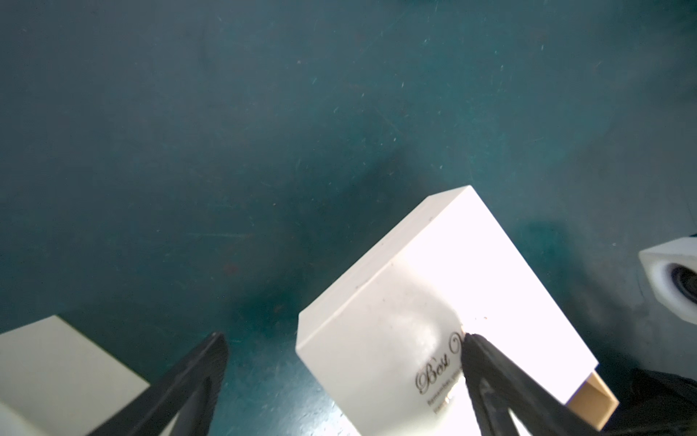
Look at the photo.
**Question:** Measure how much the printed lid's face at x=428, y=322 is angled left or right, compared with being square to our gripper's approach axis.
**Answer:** 8° right

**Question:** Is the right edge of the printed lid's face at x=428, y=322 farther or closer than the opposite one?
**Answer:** Farther

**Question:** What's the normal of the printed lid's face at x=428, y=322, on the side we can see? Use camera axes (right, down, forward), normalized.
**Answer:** (0.13, -0.03, -0.99)

